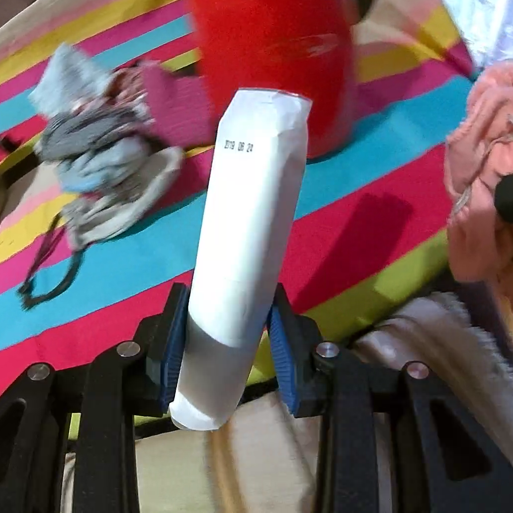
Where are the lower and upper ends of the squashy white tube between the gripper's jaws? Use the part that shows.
(202, 433) and (271, 89)
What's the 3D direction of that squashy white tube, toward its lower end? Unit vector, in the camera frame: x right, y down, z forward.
x=-0.19, y=0.95, z=0.23
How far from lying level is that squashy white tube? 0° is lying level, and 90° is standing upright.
31 degrees
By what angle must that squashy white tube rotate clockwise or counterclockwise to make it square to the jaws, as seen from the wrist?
Turn it counterclockwise by 10 degrees
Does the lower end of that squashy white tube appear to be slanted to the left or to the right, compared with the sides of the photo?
To the left
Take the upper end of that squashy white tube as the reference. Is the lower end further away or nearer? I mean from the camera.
Further away
